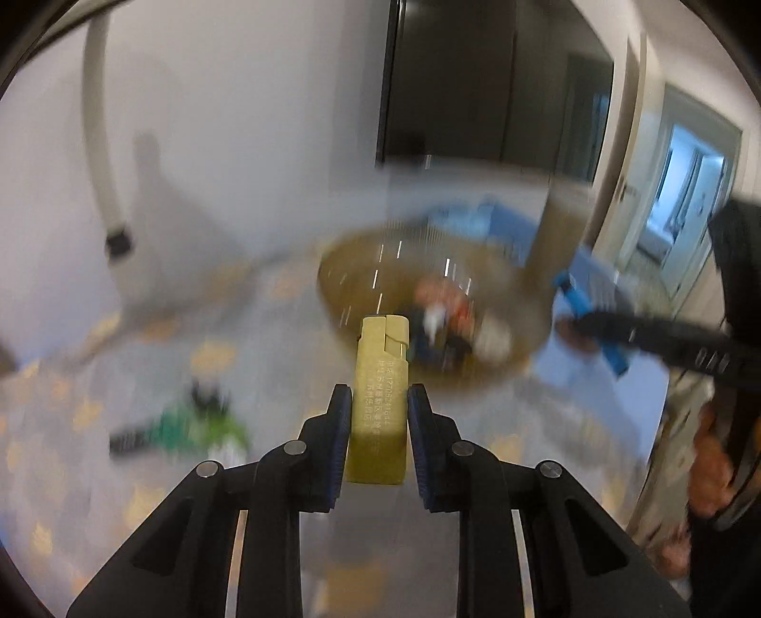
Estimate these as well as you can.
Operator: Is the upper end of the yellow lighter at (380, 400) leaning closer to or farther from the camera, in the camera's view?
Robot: farther
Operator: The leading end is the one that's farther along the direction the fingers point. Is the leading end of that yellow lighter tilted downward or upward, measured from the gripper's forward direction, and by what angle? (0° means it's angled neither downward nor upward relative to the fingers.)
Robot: up by 39°
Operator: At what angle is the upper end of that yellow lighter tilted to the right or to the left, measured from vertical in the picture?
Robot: right by 2°
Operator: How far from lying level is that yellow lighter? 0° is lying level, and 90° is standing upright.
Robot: 12°
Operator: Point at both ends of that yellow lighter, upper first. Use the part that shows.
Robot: (384, 315) and (377, 484)
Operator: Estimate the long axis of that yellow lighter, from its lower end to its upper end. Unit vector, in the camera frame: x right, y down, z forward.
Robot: [0.04, -0.79, 0.61]
